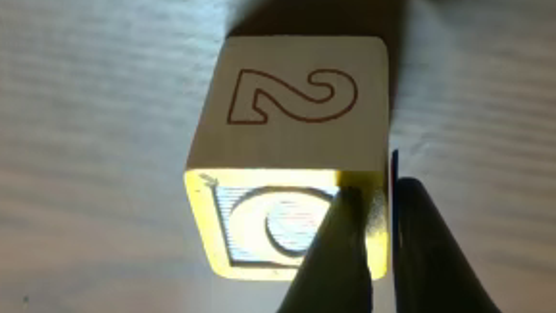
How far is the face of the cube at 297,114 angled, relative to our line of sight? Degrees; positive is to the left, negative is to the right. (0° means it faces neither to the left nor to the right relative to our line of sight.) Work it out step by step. Normal (right, down, forward): [-0.15, -0.52, -0.84]
Result: 9
